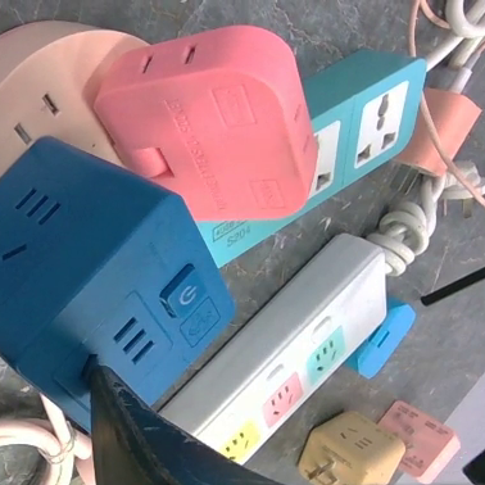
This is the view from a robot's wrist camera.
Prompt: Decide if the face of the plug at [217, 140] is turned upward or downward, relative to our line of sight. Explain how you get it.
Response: Normal (right, down, forward): (-0.20, 0.81, -0.55)
Result: Downward

